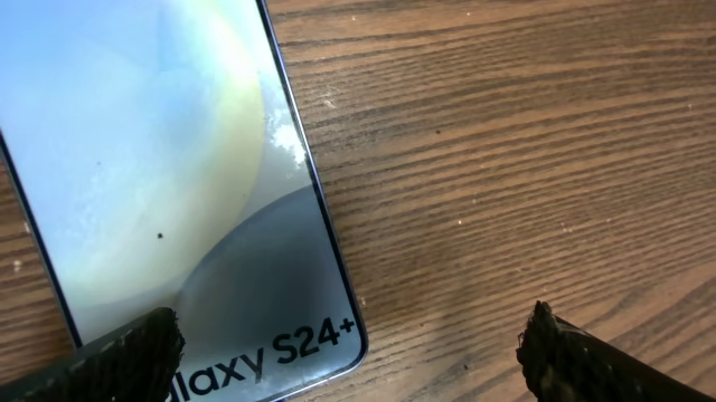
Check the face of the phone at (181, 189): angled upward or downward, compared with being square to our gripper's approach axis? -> upward
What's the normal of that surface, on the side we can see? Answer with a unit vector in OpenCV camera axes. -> x=0.19, y=0.02, z=-0.98
